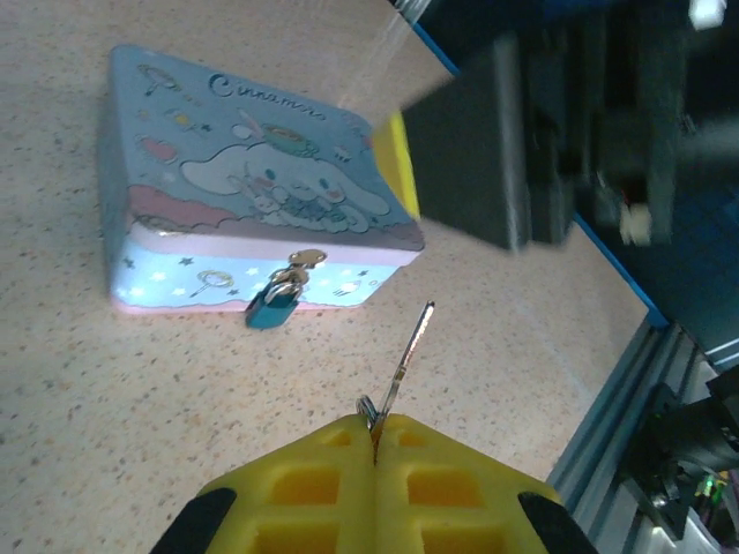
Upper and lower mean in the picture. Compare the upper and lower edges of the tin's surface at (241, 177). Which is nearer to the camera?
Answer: lower
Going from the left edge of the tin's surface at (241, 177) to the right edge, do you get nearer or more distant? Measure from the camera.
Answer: more distant
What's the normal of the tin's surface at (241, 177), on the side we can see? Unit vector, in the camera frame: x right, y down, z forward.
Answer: (0.54, -0.54, -0.65)
